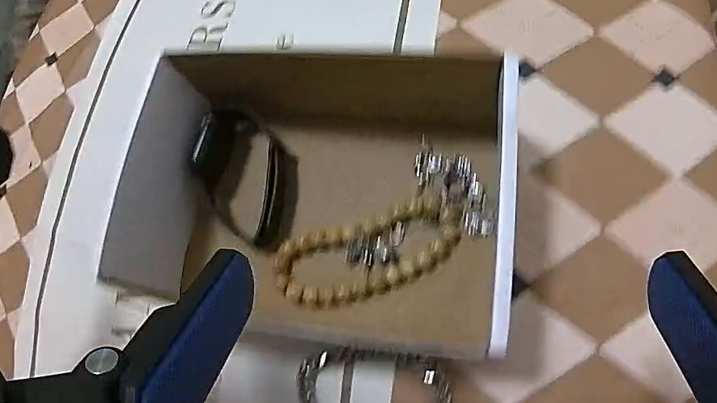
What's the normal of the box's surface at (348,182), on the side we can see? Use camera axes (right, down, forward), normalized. (-0.24, -0.27, -0.93)
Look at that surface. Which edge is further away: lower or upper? the upper edge
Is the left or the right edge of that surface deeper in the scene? the left edge
